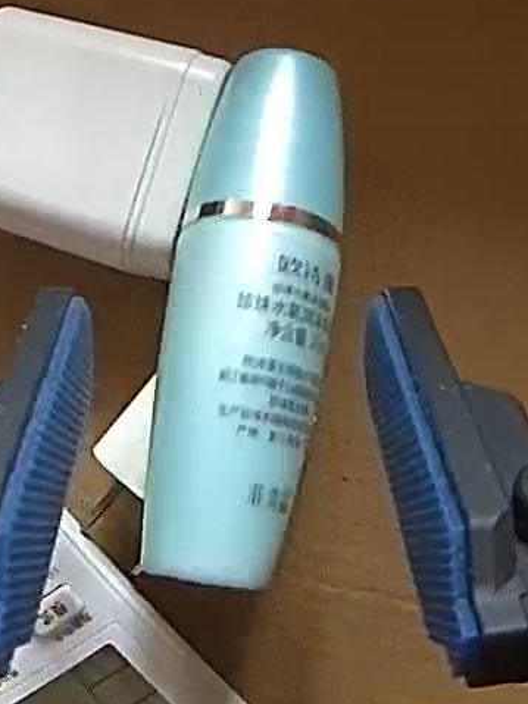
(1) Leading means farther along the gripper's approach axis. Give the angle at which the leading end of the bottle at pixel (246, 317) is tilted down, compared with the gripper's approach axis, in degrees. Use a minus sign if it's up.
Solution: -51
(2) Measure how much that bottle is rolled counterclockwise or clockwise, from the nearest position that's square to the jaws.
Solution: Clockwise by 11 degrees
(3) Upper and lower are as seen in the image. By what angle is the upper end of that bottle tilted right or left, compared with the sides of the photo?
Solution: Right by 9 degrees
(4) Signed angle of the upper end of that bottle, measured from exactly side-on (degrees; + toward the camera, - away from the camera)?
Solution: -10
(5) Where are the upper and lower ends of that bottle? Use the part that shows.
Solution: (287, 49) and (203, 583)
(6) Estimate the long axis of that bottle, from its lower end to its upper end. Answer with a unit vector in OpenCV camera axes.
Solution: (0.14, -0.98, 0.13)
